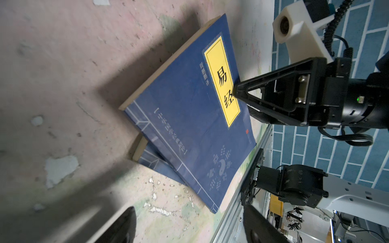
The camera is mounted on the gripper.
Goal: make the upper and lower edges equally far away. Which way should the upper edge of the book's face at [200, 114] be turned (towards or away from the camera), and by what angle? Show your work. Normal (right, down, forward): x=0.73, y=0.10, z=-0.67
Result: turn it 6° away from the camera
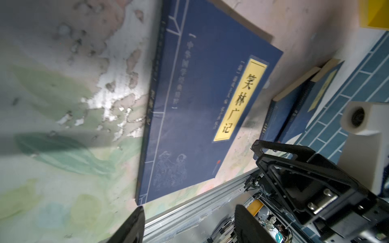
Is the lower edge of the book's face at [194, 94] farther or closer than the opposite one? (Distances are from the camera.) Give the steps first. Normal (right, down, forward): x=0.54, y=0.53, z=-0.65
Result: farther
